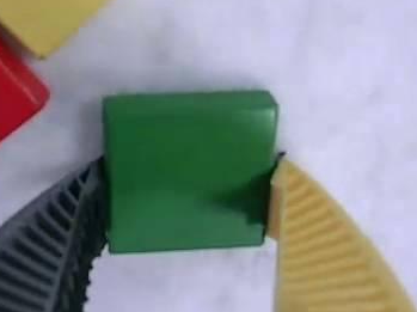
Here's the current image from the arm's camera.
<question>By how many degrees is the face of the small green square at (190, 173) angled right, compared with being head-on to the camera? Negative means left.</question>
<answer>6</answer>
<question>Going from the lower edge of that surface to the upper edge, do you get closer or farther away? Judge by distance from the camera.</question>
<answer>Closer</answer>
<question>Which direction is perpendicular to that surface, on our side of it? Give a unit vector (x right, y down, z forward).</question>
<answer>x=0.12, y=0.52, z=-0.85</answer>
